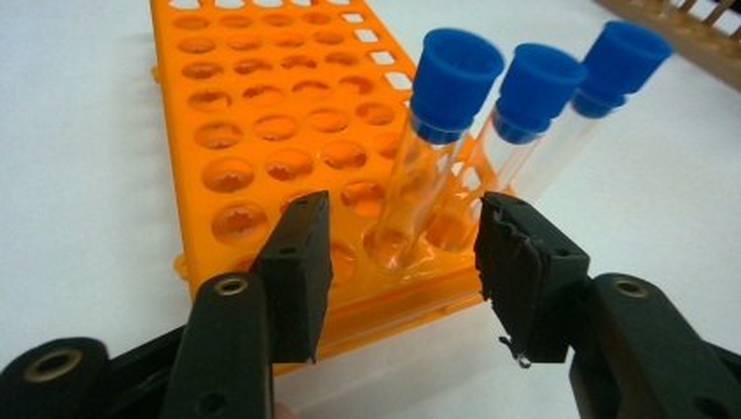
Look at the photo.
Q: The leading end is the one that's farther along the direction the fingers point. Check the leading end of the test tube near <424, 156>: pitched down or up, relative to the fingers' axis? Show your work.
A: Ends: lower <383, 267>; upper <471, 34>
Axis, upper to lower (right, down, forward): [-0.14, 0.57, 0.81]
Fingers: [0.00, -0.30, 0.95]
Result: Down.
